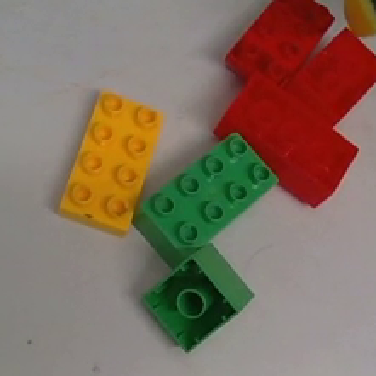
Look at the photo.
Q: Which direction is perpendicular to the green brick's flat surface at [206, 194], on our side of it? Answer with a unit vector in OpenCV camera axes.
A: [0.30, -0.36, -0.88]
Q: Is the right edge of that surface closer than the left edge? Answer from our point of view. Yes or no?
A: no
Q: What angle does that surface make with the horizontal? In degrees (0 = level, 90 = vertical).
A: 2 degrees
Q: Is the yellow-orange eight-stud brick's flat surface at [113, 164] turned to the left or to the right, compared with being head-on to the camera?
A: to the right
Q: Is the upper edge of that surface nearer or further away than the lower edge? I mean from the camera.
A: further away
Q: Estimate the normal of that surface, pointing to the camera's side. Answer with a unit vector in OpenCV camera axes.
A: [0.31, -0.39, -0.87]
